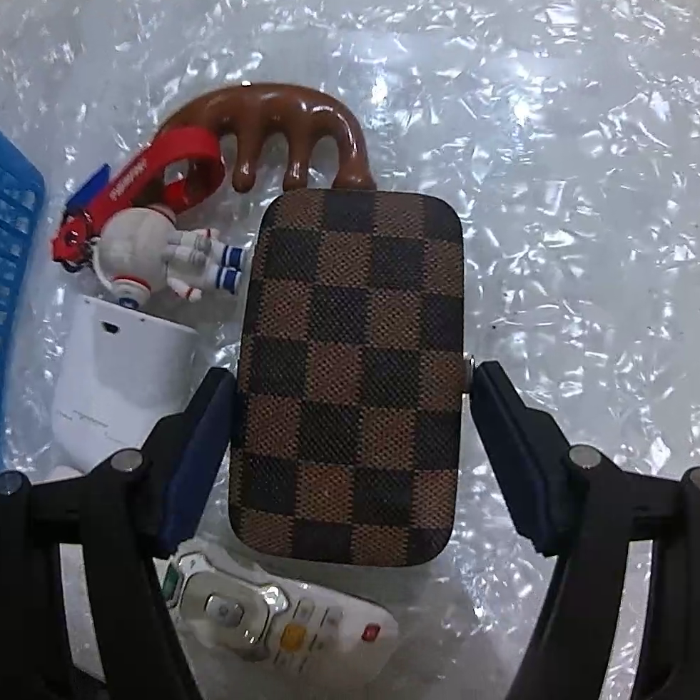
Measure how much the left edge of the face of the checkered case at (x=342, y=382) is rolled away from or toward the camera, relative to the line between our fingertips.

Toward the camera by 2 degrees

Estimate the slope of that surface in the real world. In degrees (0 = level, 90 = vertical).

9 degrees

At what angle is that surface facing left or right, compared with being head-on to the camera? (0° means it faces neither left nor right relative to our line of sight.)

0 degrees

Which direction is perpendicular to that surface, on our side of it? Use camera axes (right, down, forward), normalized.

[0.02, -0.18, -0.98]

